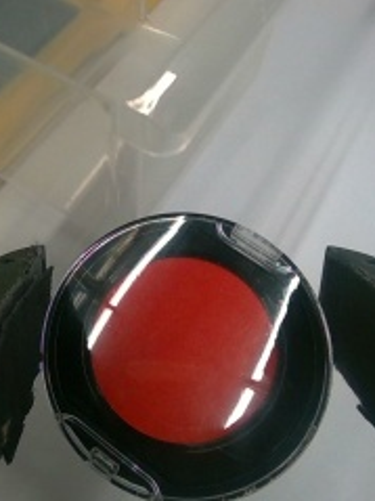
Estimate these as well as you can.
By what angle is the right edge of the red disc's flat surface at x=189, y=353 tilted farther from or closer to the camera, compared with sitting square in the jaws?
0 degrees
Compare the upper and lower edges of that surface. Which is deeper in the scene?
upper
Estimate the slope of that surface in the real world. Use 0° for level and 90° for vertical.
4 degrees
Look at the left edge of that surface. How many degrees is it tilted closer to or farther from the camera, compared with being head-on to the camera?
closer by 6 degrees
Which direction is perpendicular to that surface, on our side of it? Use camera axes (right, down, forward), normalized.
x=0.09, y=-0.39, z=-0.91
